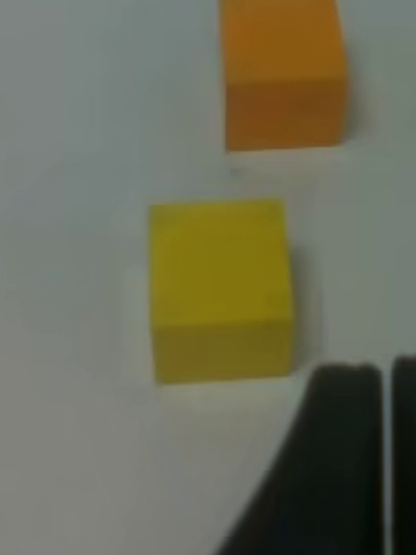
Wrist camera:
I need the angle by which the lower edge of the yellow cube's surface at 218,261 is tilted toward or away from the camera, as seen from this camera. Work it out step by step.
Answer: Normal (right, down, forward): (0.04, -0.47, -0.88)
Result: Toward the camera by 29°
